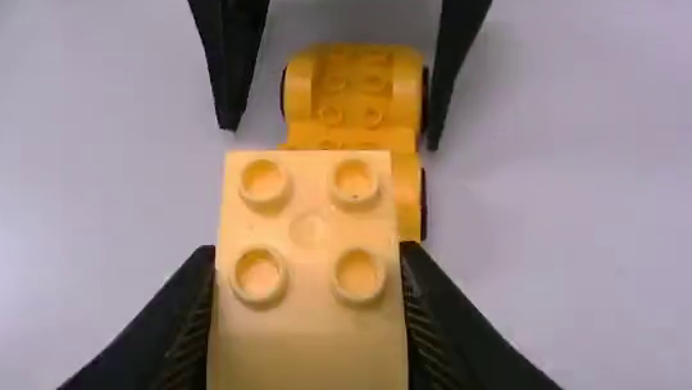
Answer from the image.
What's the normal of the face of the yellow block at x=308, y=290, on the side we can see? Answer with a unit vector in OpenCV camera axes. x=0.03, y=-0.31, z=-0.95
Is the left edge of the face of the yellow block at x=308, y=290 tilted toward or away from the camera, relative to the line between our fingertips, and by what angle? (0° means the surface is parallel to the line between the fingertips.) 2° away
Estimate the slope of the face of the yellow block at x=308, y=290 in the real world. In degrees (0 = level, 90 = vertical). 9°
